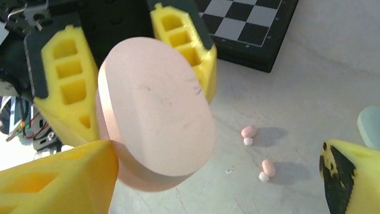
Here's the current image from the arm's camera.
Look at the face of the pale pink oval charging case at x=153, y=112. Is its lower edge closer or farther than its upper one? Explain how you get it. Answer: Normal (right, down, forward): [0.37, -0.41, -0.83]
Result: closer
